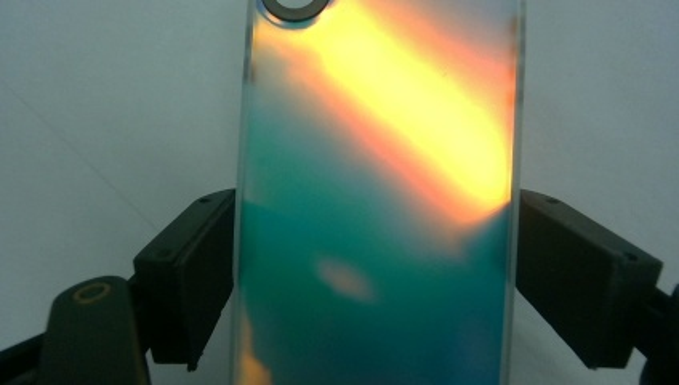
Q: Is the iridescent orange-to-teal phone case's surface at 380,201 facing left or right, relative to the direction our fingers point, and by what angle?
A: Left by 3 degrees.
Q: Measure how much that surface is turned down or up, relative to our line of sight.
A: Down by 3 degrees.
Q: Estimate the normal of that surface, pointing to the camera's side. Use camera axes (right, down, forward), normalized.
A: x=-0.04, y=0.03, z=-1.00
